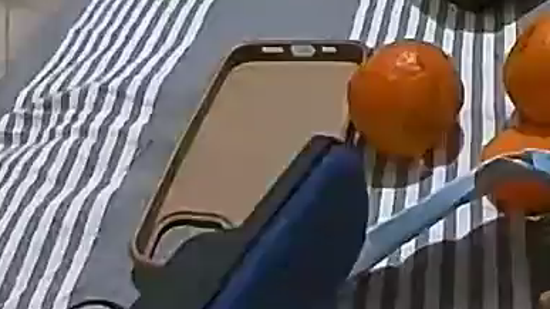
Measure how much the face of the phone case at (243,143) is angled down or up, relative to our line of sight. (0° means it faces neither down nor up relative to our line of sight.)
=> 54 degrees up
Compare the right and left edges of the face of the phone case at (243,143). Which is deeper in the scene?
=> left
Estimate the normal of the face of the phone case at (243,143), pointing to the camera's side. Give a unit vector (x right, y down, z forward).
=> [-0.25, -0.77, -0.59]
